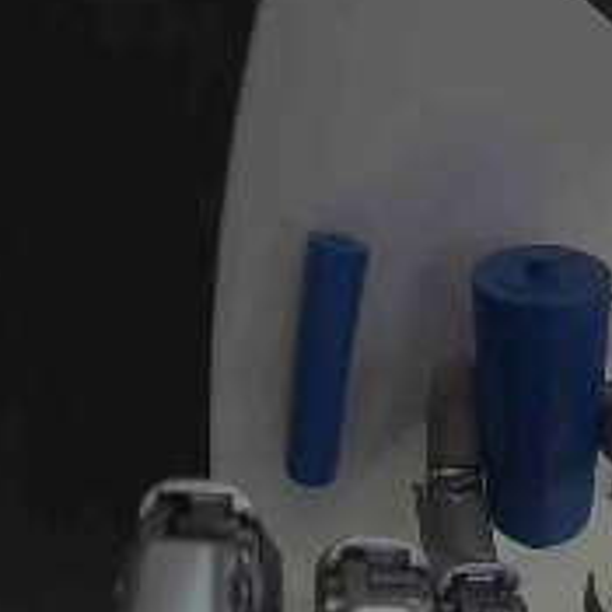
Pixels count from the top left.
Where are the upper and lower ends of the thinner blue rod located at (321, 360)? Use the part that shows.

(339, 235) and (309, 485)

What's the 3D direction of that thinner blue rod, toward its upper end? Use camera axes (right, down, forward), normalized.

[0.14, -0.96, -0.25]

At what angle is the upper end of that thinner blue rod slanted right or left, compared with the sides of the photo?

Right by 7 deg.

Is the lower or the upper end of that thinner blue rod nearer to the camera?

Upper.

